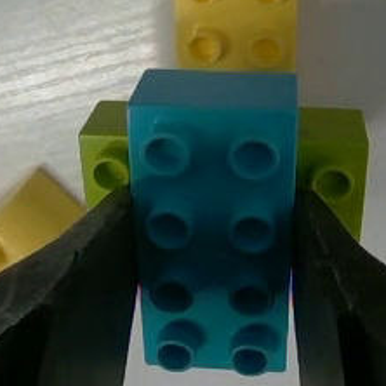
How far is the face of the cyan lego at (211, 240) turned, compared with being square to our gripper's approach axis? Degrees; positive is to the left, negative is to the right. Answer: 3
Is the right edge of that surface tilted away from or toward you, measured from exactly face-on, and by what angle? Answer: toward by 6 deg
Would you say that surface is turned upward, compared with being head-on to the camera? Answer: no
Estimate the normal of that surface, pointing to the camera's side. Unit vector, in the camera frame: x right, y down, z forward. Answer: x=-0.11, y=0.50, z=-0.86
